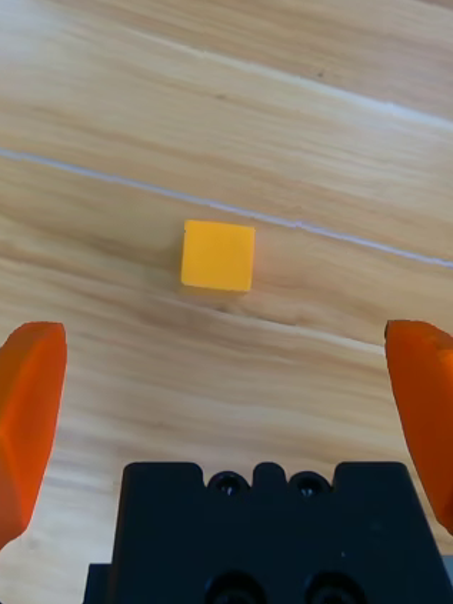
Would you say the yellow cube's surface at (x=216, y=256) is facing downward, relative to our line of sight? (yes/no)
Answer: no
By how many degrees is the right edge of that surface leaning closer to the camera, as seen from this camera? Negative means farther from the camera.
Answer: -8
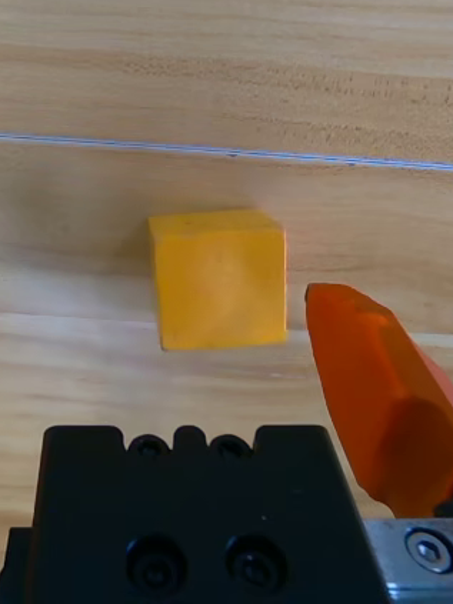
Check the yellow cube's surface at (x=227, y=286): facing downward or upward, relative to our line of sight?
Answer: downward
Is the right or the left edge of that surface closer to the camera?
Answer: the left edge
